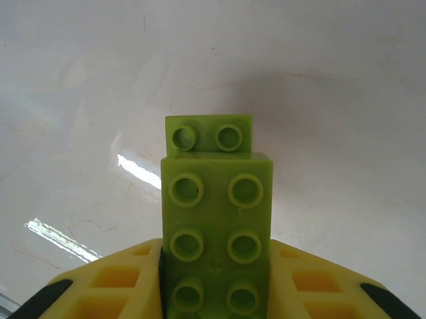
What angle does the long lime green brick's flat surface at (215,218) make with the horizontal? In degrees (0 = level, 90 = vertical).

9°.

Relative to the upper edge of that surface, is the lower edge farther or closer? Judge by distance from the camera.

Farther.

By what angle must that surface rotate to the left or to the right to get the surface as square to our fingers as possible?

Turn it right by 3°.

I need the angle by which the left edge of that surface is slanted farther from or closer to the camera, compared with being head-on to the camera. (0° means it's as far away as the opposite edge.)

Farther by 2°.

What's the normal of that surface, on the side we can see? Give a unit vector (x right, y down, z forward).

(-0.05, 0.13, -0.99)

